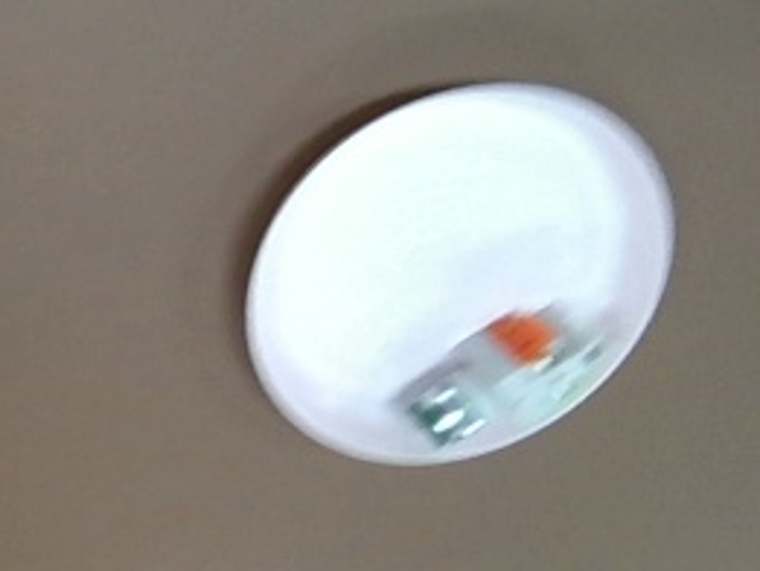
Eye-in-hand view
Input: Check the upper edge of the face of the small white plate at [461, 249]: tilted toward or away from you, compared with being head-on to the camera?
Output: Toward.
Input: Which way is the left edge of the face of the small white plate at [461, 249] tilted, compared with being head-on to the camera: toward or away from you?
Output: Toward.
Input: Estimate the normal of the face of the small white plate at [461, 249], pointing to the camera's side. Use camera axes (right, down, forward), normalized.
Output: (0.41, 0.40, -0.82)
